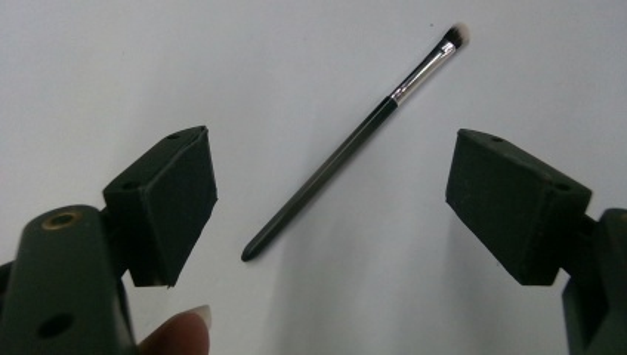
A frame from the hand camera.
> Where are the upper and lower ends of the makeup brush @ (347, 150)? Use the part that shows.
(465, 26) and (242, 260)
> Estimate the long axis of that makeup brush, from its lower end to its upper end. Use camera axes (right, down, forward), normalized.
x=0.69, y=-0.72, z=0.09
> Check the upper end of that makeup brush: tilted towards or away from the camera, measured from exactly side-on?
away from the camera
